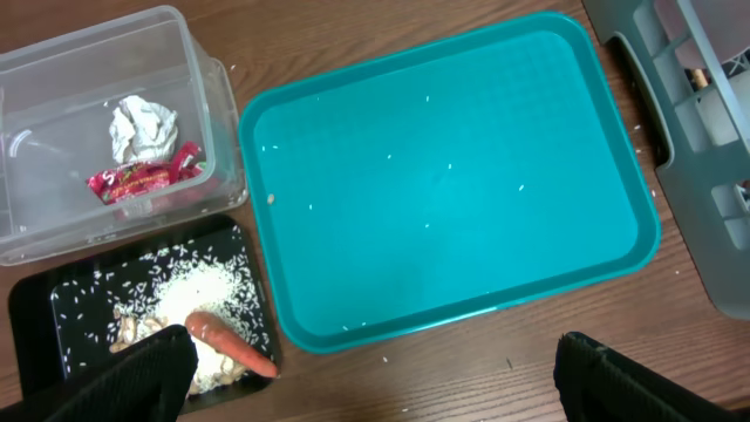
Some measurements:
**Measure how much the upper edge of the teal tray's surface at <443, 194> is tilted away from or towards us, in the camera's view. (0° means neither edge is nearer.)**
10° away

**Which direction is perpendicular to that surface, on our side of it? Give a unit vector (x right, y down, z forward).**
(-0.08, -0.13, -0.99)

